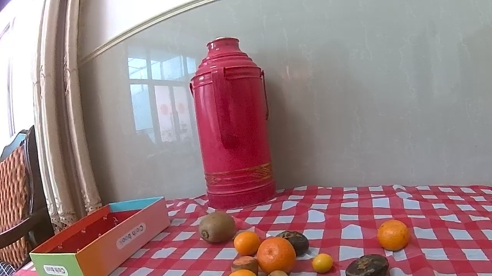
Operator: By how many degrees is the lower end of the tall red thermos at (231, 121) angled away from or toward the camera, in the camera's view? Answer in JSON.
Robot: {"direction": "none", "degrees": 0}
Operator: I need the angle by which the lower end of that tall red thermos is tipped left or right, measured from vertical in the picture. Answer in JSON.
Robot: {"direction": "right", "degrees": 8}
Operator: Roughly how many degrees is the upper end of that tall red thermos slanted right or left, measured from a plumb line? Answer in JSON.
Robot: {"direction": "none", "degrees": 0}
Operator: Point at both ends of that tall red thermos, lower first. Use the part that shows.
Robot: (245, 206) and (221, 37)
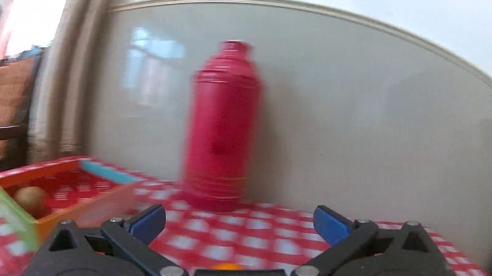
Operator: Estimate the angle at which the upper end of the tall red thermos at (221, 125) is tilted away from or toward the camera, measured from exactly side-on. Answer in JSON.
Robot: {"direction": "toward", "degrees": 1}
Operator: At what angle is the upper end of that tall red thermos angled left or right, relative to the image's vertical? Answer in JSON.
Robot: {"direction": "right", "degrees": 8}
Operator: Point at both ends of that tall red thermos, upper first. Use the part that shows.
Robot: (234, 39) and (210, 212)
